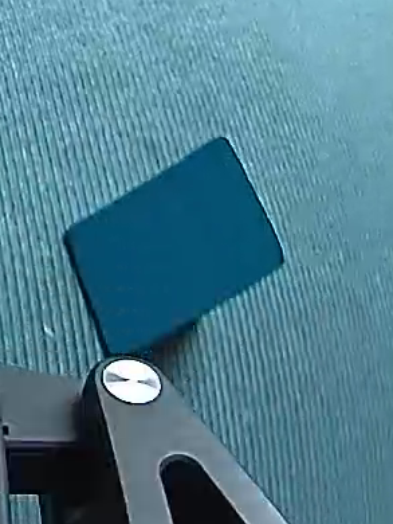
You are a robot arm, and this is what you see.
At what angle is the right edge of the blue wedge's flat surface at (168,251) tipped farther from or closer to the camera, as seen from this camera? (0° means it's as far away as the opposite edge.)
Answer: 4° closer
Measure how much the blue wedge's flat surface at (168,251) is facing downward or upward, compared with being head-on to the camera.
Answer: 2° up
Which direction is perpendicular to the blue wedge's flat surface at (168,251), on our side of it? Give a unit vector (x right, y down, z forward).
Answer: x=-0.03, y=-0.02, z=-1.00
